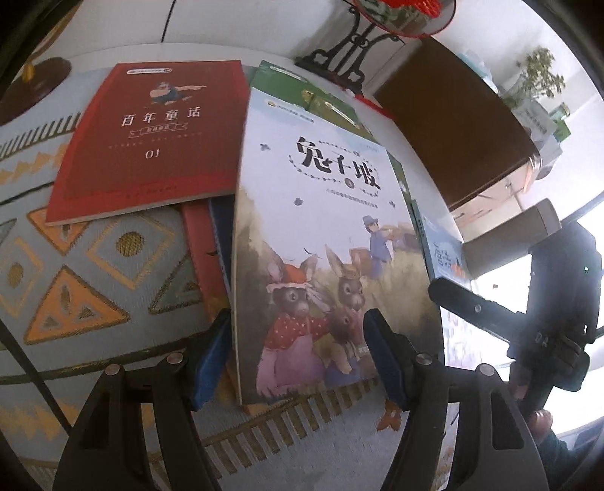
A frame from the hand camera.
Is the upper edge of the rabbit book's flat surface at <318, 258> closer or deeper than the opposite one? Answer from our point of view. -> deeper
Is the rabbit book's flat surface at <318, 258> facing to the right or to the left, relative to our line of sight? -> right
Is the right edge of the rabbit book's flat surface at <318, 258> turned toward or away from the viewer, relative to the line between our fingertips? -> away
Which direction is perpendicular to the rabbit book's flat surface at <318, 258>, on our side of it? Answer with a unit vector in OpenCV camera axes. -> x=0.50, y=-0.37, z=-0.78
